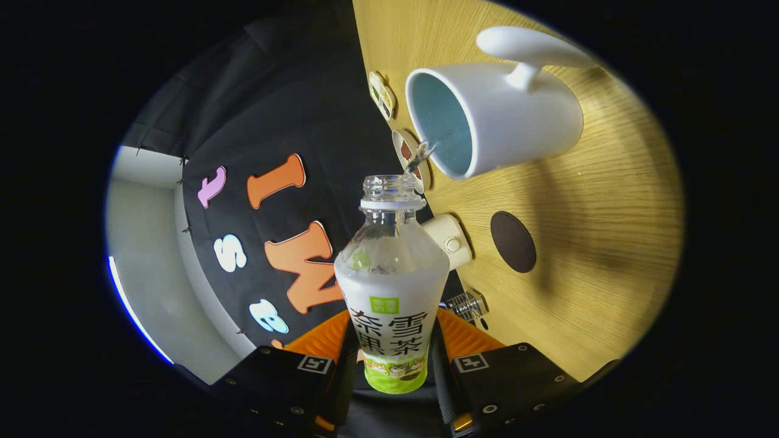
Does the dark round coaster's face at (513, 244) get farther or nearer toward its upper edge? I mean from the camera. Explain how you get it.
Normal (right, down, forward): x=-0.92, y=0.39, z=-0.07
Result: nearer
